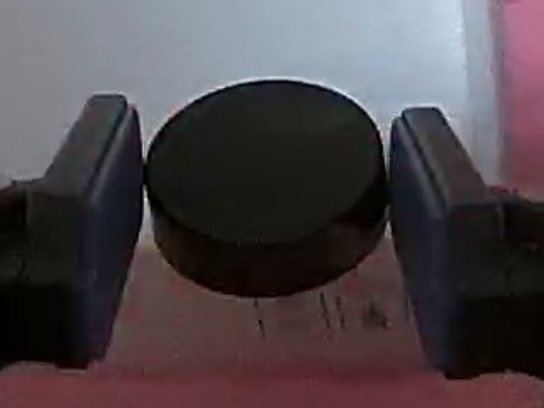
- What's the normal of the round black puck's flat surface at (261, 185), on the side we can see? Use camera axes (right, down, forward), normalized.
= (-0.08, -0.70, -0.71)
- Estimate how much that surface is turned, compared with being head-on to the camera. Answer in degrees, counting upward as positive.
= 46
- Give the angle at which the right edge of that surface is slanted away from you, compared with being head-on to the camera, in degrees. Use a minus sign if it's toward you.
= -7
